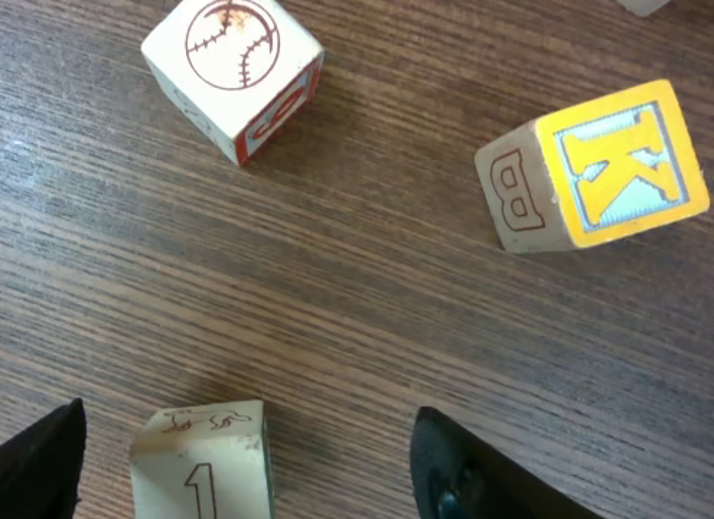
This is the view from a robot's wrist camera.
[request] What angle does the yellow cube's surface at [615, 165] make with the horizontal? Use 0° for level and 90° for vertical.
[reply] 2 degrees
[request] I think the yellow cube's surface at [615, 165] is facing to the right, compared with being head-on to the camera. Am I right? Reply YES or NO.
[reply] YES
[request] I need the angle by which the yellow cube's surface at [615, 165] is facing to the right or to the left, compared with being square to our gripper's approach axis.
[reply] 4 degrees left
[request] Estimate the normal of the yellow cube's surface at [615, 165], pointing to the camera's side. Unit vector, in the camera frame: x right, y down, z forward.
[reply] x=0.16, y=-0.05, z=-0.99
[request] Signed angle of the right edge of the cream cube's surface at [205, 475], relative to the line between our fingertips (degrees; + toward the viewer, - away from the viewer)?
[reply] -1
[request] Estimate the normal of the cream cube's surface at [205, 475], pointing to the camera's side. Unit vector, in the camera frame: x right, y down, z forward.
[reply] x=0.23, y=-0.07, z=-0.97
